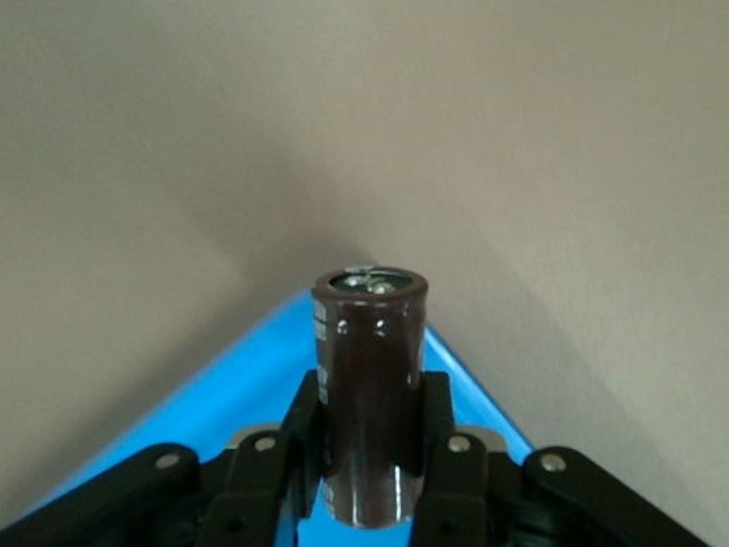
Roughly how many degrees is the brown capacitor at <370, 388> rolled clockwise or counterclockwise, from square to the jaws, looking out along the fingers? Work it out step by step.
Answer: Ends: lower <378, 526>; upper <363, 267>
Axis, upper to lower (right, down, forward): [0.05, 0.96, 0.27]
Fingers: [0.08, -0.19, 0.98]
Result: counterclockwise by 1 deg
